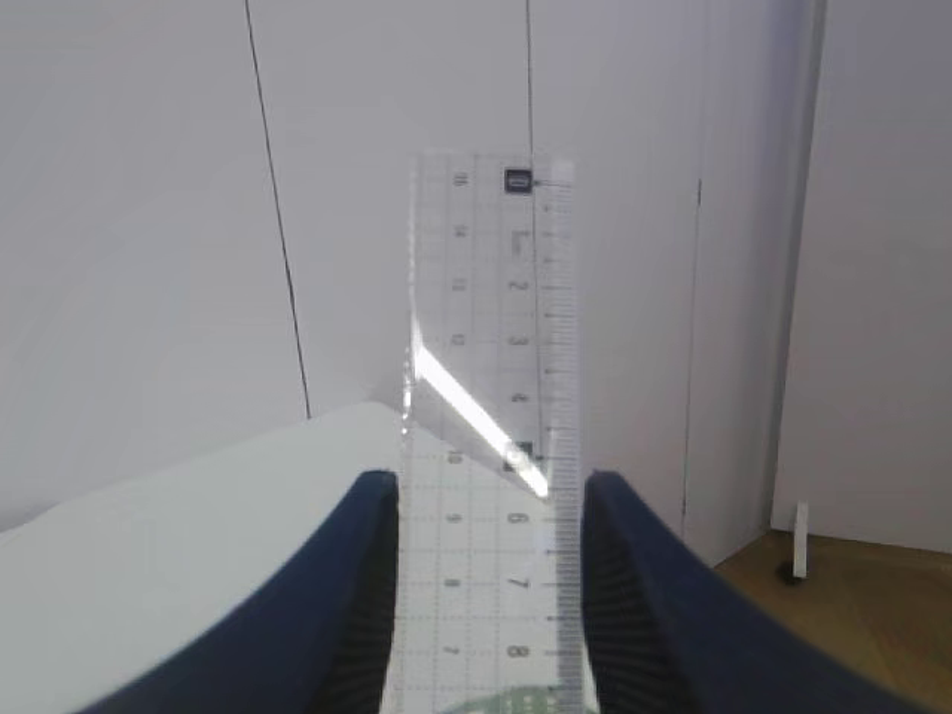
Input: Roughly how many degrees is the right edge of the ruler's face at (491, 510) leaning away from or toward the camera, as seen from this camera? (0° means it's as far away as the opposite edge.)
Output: Away from the camera by 4°.
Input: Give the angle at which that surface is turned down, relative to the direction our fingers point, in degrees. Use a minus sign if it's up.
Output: -37
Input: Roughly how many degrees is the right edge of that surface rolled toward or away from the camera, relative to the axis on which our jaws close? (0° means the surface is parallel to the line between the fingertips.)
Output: Away from the camera by 3°.
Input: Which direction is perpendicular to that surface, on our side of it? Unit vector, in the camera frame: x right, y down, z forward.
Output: x=0.05, y=-0.25, z=-0.97
